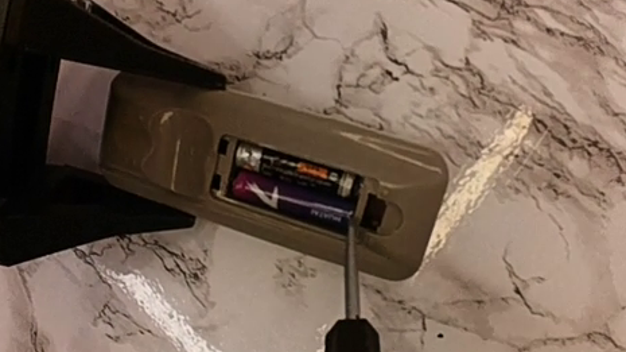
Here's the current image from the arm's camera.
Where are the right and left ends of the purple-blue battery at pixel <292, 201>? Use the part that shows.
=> <352, 218> and <232, 183>
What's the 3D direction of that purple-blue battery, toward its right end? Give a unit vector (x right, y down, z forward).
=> [0.95, 0.27, -0.13]
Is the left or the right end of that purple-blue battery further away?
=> left
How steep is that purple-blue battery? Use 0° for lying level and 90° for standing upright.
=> 4°
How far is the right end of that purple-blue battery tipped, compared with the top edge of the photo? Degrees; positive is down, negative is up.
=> 16
